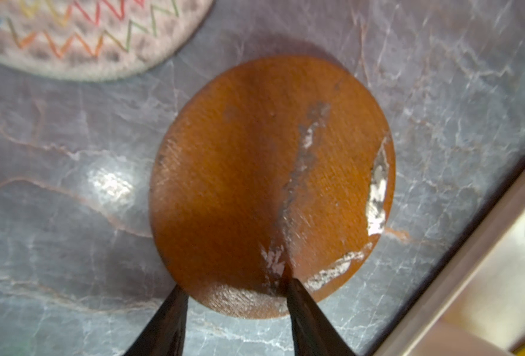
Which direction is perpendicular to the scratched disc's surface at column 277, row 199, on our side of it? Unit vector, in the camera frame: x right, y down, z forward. [0.30, 0.21, -0.93]
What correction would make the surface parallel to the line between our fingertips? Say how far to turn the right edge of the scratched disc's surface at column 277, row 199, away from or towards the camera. Turn it 11 deg towards the camera.
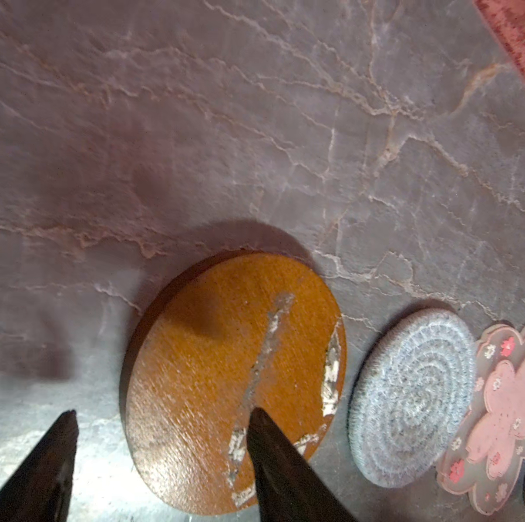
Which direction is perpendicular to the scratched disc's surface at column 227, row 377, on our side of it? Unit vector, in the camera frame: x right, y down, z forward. [0.60, 0.14, -0.79]
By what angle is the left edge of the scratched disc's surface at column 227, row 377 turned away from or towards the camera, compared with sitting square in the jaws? 18 deg towards.
